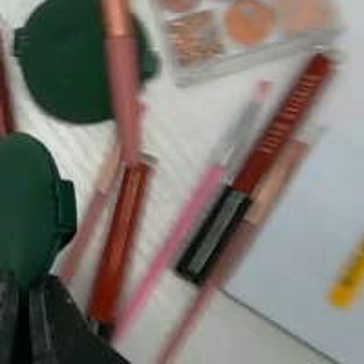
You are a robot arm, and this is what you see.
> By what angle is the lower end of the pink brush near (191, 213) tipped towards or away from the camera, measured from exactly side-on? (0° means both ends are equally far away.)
5° towards the camera.
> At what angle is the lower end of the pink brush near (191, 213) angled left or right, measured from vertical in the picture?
31° left.
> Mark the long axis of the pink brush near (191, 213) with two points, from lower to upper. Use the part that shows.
(113, 340) and (270, 82)
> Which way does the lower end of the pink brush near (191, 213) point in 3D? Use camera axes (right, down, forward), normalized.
[-0.51, 0.85, -0.12]
